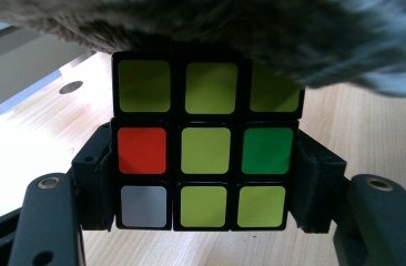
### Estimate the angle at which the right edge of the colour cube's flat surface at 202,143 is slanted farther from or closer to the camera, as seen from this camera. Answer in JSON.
{"direction": "farther", "degrees": 6}

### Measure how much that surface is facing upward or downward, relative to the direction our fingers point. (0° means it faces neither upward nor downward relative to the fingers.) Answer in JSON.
{"direction": "up", "degrees": 7}

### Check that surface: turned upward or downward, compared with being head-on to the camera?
down

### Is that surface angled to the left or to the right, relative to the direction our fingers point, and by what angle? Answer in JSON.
{"direction": "left", "degrees": 2}

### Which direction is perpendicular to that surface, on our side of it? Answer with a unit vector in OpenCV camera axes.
x=0.10, y=0.18, z=-0.98

